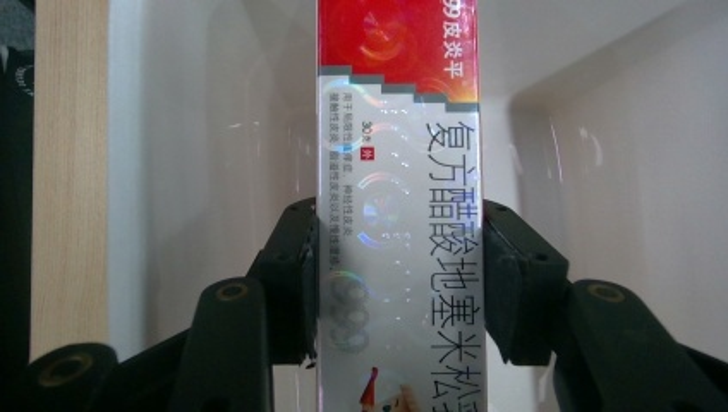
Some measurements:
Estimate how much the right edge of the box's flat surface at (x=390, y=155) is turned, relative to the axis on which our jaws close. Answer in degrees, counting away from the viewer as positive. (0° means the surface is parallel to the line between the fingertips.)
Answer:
-2
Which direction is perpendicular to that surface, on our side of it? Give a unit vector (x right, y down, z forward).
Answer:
[-0.02, 0.02, -1.00]
